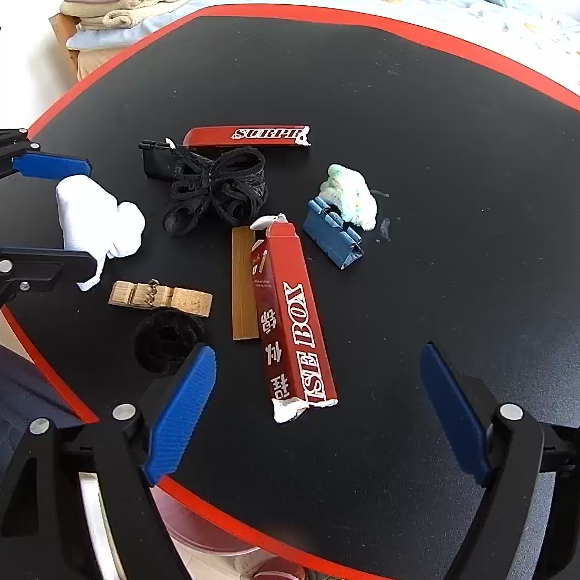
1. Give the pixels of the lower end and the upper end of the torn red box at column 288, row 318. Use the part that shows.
column 307, row 418 and column 271, row 217
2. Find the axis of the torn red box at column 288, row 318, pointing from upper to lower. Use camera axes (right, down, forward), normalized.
(0.16, 0.90, -0.41)
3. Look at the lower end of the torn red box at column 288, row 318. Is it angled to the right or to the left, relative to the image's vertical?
right
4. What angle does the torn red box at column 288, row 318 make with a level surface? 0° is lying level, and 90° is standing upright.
1 degree
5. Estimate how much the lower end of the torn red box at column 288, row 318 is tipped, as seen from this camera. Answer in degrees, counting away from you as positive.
-21
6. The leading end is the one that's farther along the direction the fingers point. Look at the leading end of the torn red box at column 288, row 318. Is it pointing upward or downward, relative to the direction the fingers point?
up
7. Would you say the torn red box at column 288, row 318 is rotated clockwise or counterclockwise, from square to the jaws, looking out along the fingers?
CCW
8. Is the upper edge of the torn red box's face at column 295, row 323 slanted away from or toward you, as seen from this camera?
away
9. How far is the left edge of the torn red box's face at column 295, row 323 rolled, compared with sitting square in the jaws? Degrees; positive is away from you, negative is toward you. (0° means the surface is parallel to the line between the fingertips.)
-16
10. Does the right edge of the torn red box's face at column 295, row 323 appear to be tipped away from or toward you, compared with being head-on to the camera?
away
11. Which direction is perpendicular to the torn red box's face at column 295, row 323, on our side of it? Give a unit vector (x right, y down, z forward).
(0.21, -0.45, -0.87)
